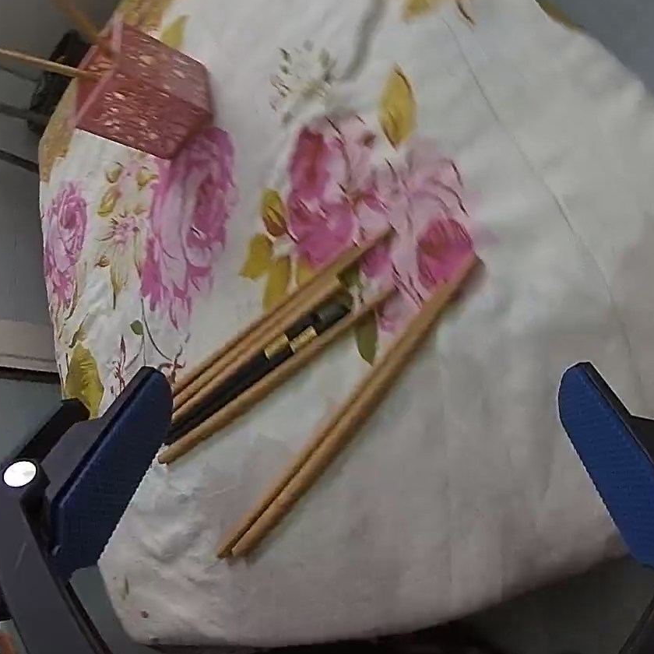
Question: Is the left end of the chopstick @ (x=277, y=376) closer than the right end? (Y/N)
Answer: N

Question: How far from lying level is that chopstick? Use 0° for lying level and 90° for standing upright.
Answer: 1°.

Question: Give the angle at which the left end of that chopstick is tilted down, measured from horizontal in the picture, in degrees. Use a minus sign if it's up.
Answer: 37

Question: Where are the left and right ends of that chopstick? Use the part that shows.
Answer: (x=160, y=462) and (x=393, y=286)

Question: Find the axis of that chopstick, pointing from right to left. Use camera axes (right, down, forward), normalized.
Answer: [-0.68, 0.54, 0.49]

